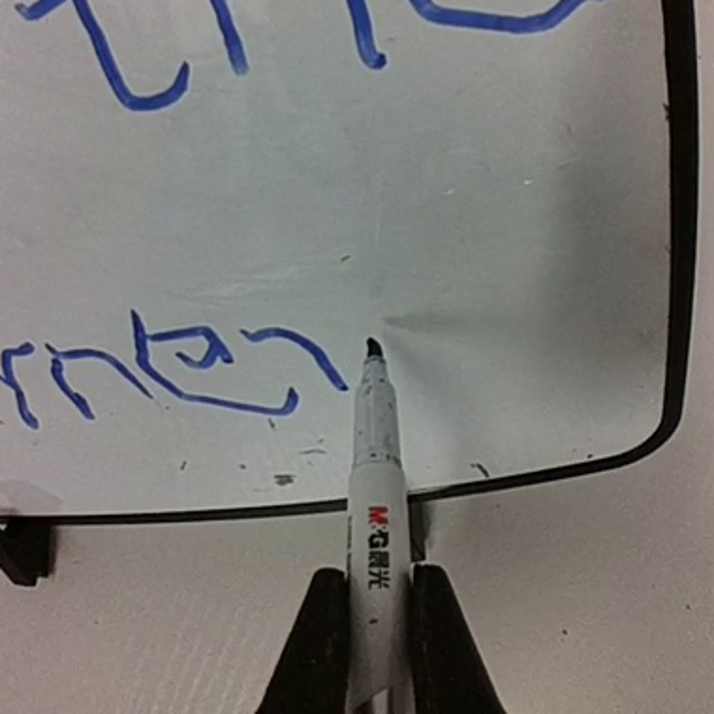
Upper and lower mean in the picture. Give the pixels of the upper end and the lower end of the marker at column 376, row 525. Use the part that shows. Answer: column 375, row 339 and column 377, row 711
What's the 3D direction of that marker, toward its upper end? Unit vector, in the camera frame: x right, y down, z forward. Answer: (0.02, -0.61, 0.79)
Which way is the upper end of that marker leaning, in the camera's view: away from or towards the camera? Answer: Away
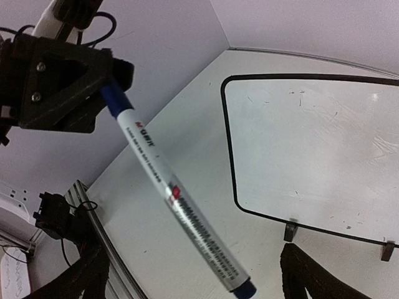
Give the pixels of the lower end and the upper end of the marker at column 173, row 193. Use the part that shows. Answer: column 249, row 298 and column 106, row 83
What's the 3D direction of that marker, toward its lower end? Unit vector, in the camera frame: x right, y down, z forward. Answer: (0.57, 0.78, -0.25)
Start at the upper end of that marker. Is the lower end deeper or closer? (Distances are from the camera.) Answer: Closer
